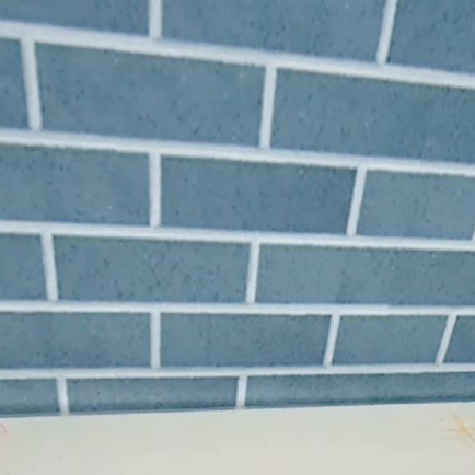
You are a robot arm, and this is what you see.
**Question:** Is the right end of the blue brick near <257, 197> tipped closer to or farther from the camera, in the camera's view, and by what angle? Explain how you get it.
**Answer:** Ends: right <351, 205>; left <160, 190>
Axis, left to right (right, down, forward): x=0.97, y=0.03, z=0.24
Result: Farther by 15 degrees

